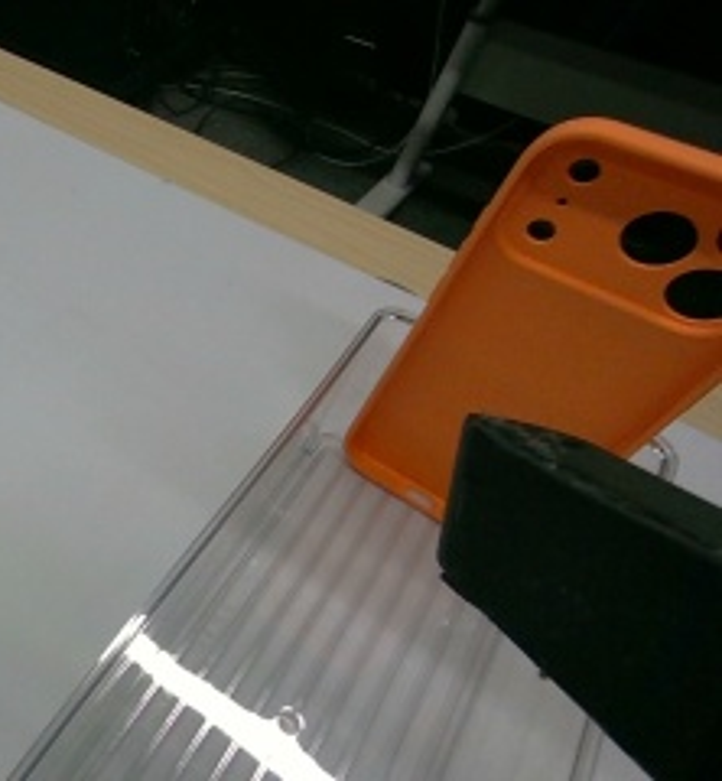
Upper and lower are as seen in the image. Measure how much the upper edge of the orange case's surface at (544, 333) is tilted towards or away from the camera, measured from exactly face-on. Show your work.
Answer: Normal (right, down, forward): (-0.34, 0.51, -0.79)
Result: 28 degrees towards the camera
